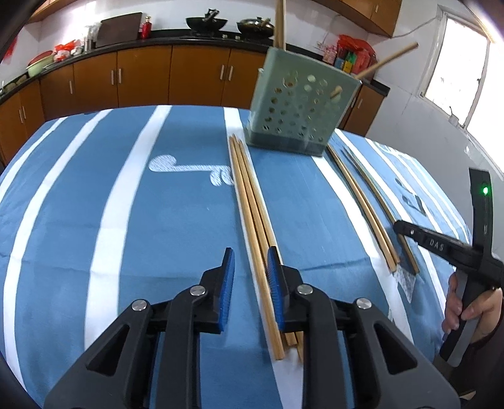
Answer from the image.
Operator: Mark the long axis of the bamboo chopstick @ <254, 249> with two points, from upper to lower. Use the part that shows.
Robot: <230, 137> and <280, 359>
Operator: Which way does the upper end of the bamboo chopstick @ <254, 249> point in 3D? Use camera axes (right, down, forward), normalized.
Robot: [-0.19, -0.75, 0.63]
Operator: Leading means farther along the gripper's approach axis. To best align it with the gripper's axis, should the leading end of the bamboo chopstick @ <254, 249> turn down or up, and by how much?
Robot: Turn it 34° down
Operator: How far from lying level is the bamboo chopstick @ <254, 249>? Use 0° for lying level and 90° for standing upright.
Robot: 0°
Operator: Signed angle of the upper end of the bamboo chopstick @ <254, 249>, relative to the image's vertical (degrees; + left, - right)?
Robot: 13
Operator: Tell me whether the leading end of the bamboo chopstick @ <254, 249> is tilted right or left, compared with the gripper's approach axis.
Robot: Left
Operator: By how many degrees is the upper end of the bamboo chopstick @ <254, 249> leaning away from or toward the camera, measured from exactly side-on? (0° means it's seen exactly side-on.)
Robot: 38° away
